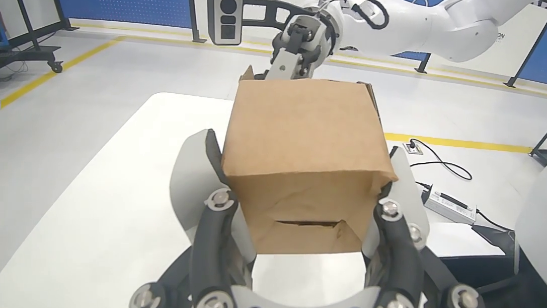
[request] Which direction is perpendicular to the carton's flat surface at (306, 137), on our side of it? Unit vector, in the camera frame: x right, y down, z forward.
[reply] [-0.06, -0.54, -0.84]
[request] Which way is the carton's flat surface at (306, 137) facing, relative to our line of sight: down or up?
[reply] up
